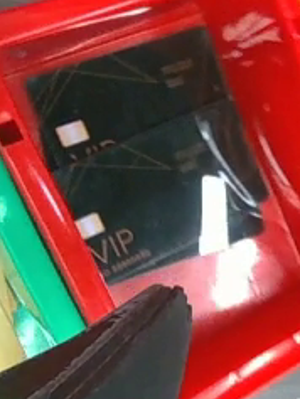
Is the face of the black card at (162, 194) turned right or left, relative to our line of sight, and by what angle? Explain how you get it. Normal (right, down, forward): [0.24, 0.03, -0.97]
Result: 15 degrees right
